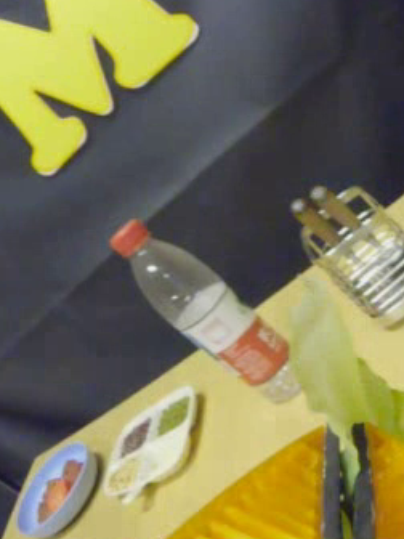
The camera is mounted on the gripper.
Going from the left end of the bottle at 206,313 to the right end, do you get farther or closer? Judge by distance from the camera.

Farther.

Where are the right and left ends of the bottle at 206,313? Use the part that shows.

298,393 and 121,228

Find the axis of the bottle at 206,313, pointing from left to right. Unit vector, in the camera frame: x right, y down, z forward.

[0.66, 0.74, 0.15]

